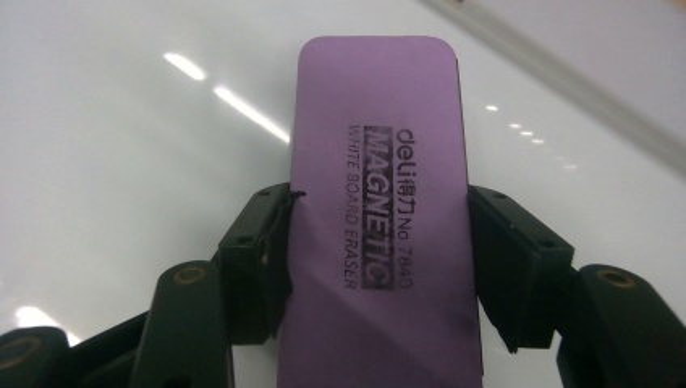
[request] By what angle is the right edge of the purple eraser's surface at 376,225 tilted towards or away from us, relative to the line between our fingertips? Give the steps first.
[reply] Normal (right, down, forward): [-0.03, -0.22, -0.97]
Line between the fingertips: [1.00, 0.01, 0.01]
Result: 2 deg towards.
